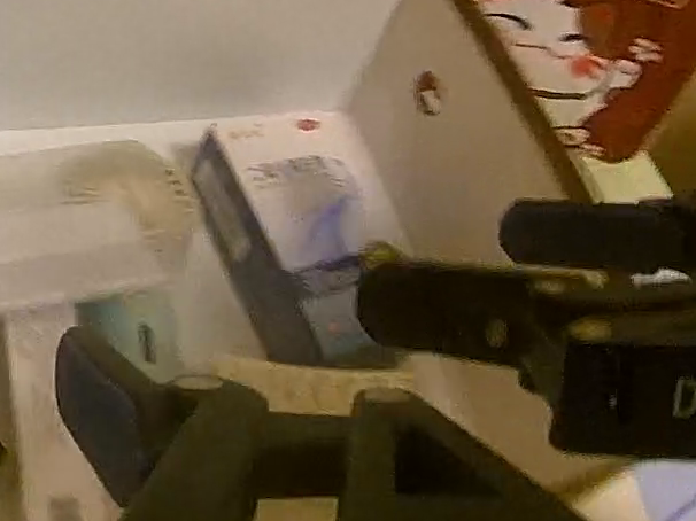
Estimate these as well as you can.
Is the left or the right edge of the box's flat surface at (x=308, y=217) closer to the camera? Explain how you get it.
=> Normal (right, down, forward): x=0.42, y=-0.54, z=-0.73
Result: The left edge
